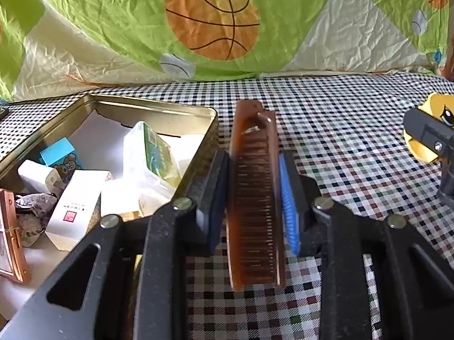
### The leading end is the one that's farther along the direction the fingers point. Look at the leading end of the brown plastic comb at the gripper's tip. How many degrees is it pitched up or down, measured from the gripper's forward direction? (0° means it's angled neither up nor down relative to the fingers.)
40° up

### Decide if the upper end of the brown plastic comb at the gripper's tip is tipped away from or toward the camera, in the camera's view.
away

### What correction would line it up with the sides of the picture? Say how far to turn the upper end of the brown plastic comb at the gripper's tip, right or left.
turn it 2° right

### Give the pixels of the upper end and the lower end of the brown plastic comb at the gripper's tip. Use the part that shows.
(251, 100) and (257, 290)

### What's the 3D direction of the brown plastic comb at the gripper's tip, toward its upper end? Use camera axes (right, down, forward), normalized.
[0.02, -0.95, 0.30]

